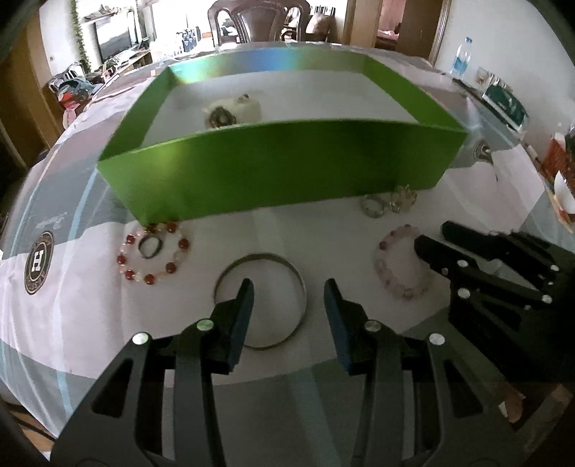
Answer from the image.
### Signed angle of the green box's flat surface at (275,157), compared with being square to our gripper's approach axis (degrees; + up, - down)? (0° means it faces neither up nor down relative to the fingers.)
-44

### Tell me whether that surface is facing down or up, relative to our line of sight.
down

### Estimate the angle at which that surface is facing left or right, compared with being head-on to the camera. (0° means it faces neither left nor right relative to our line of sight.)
12° right

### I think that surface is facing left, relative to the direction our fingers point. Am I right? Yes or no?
no

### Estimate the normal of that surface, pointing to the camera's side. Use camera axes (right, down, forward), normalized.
(0.20, 0.86, -0.48)

